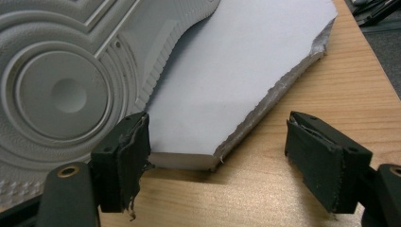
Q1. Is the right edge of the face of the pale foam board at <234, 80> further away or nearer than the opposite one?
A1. nearer

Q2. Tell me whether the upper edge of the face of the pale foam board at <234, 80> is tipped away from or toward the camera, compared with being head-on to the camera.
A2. away from the camera

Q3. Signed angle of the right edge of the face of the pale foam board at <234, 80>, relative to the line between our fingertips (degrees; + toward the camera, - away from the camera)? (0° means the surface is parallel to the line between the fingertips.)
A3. 17

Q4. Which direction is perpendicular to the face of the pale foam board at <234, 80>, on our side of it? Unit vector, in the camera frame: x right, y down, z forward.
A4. x=-0.28, y=-0.62, z=-0.74

